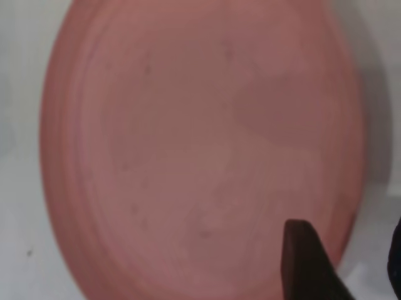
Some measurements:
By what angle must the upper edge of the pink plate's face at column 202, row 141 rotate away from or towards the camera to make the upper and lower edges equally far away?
turn it 2 degrees away from the camera
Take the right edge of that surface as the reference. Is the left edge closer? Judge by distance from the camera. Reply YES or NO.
NO
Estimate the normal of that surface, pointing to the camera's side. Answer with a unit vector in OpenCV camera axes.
(-0.61, 0.05, -0.79)
